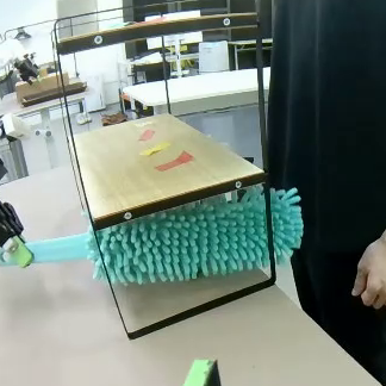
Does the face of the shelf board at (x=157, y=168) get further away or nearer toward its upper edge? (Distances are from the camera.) further away
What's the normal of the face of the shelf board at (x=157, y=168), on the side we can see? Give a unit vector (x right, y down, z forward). (-0.14, -0.91, -0.39)
